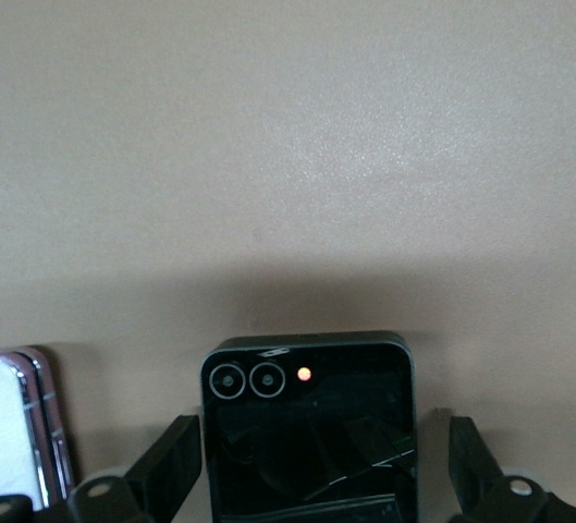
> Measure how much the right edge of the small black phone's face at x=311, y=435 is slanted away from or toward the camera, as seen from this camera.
4 degrees toward the camera
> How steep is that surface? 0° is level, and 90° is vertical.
2 degrees
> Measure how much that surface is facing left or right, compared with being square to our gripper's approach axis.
1 degree right
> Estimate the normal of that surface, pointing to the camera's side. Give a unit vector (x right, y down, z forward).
(-0.13, 0.05, -0.99)
